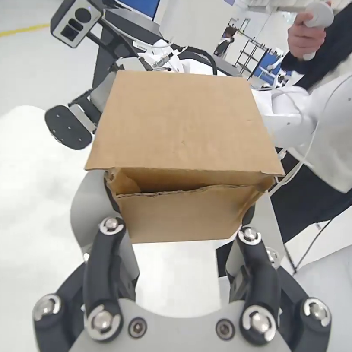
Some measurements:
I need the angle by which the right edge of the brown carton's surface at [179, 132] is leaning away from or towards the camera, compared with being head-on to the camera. Away from the camera by 5°.
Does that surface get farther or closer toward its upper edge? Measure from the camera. Farther.
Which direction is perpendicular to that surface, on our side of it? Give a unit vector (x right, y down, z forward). [0.04, -0.59, -0.81]
